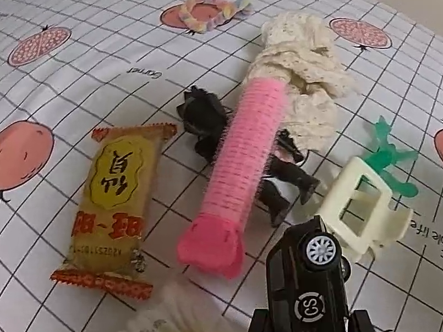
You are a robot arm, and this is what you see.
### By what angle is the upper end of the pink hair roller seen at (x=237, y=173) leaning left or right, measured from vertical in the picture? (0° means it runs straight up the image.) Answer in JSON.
{"direction": "right", "degrees": 20}

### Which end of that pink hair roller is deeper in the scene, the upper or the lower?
The upper end

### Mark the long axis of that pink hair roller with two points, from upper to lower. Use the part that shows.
(x=274, y=77) and (x=204, y=272)

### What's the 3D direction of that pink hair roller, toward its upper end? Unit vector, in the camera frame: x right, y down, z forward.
[0.33, -0.87, 0.36]

